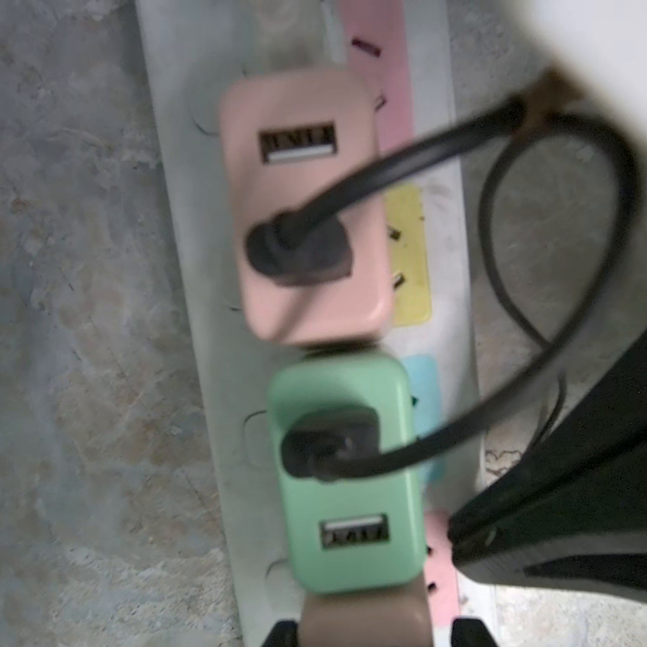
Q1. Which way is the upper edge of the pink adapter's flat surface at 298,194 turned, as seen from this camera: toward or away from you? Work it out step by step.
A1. Normal (right, down, forward): [-0.12, -0.10, -0.99]
Result: away

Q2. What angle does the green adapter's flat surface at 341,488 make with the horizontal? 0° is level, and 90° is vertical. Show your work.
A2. Normal (right, down, forward): [-0.14, -0.06, -0.99]
Up: [-0.11, 0.00, -0.99]
Result: 4 deg

